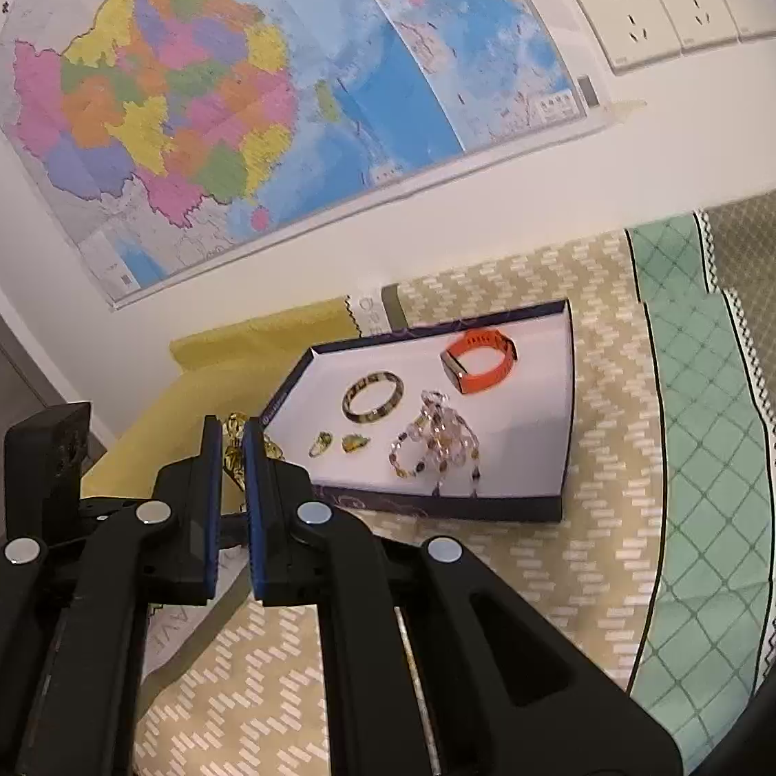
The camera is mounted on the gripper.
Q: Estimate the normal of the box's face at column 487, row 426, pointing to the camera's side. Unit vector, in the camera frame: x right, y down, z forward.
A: x=-0.39, y=-0.69, z=-0.60
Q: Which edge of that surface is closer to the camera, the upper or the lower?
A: Lower
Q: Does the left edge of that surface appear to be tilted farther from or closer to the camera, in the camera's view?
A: Farther
